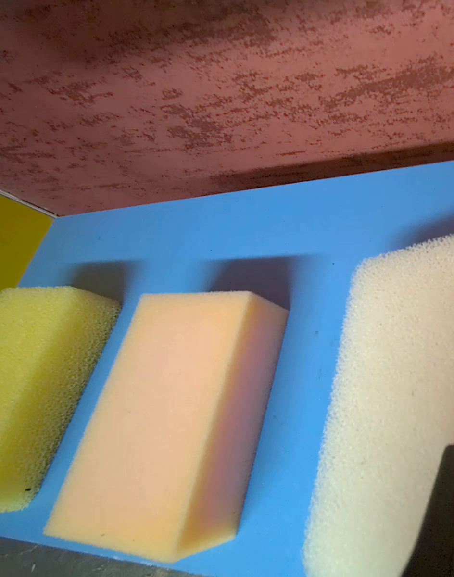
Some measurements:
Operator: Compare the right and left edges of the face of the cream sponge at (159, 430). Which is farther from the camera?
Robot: The left edge
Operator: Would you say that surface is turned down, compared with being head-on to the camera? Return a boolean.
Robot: False
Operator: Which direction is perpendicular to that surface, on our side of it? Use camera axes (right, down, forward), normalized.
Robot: [-0.70, -0.35, -0.62]
